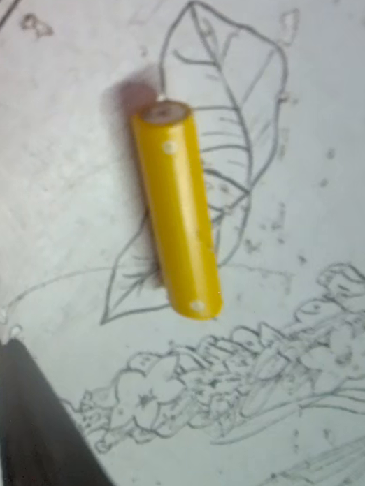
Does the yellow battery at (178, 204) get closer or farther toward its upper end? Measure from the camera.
Closer.
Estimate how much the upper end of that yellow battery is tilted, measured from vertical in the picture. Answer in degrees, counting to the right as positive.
-11
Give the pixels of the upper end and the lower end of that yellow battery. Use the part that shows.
(157, 101) and (200, 319)
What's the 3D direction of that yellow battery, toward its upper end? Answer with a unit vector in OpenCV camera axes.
[-0.10, -0.77, -0.63]
